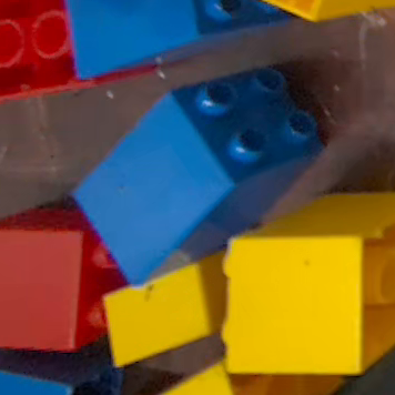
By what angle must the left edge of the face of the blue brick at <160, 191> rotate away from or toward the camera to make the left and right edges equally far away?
turn it toward the camera by 49°
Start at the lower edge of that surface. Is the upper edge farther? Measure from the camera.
no
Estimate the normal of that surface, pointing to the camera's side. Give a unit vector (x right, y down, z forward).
[-0.71, 0.22, -0.67]
